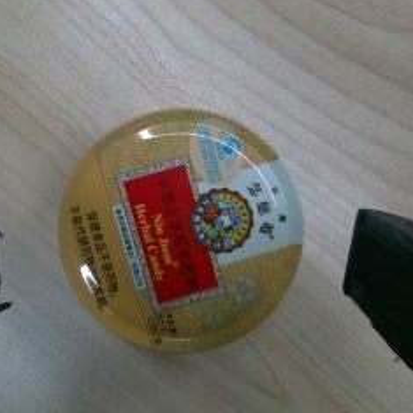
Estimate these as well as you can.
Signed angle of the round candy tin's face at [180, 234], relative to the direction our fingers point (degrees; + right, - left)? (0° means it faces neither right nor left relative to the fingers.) 1
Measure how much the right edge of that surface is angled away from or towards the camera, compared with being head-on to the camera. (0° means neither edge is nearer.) 7° away
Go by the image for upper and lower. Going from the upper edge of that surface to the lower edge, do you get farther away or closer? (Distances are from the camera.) Farther away
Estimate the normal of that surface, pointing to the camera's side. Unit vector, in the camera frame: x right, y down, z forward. [0.19, 0.08, -0.98]
